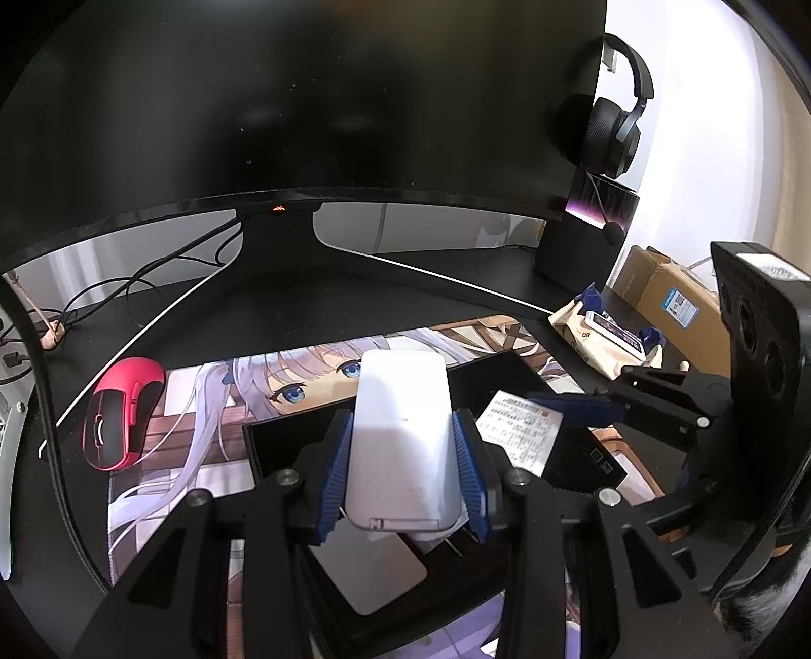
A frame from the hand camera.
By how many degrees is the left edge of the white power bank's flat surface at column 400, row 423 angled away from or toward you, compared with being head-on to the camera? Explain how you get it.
Normal (right, down, forward): (0.03, -0.78, -0.63)
Result: Toward by 1 degree.
